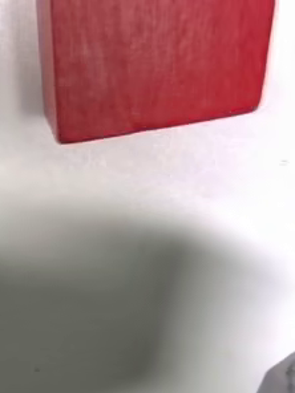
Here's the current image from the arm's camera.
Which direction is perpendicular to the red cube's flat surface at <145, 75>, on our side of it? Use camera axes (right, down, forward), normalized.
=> x=0.23, y=0.36, z=-0.90
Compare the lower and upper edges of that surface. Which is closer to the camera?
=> Upper.
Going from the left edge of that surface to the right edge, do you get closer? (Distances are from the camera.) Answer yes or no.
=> No.
